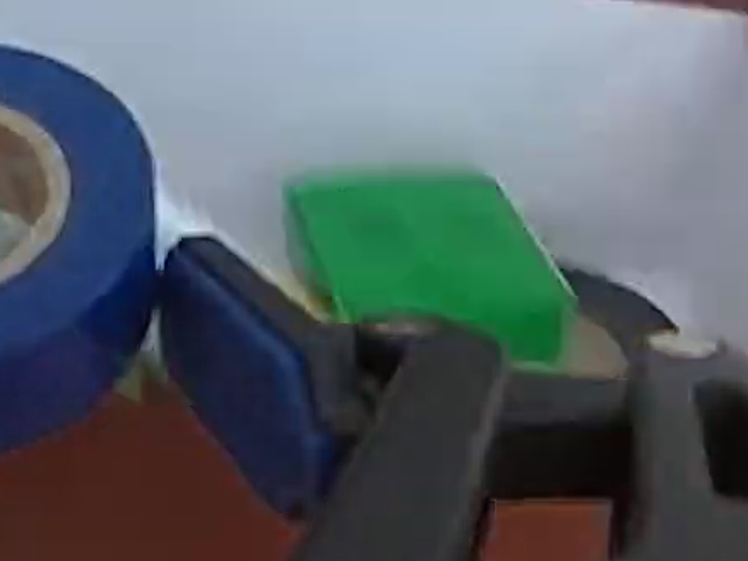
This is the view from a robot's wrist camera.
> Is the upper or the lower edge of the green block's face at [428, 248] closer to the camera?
the lower edge
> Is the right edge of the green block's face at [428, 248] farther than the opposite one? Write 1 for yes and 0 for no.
1
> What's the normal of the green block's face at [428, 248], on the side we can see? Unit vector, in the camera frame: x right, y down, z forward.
(0.12, -0.80, -0.59)
